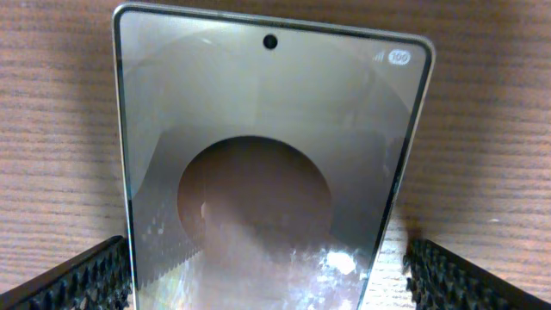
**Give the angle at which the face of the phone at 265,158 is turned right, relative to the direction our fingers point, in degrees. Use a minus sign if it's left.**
-1

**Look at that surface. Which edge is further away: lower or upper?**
lower

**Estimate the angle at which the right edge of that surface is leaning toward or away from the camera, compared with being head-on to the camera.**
4° toward

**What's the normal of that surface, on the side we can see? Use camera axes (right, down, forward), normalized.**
x=-0.03, y=0.36, z=-0.93

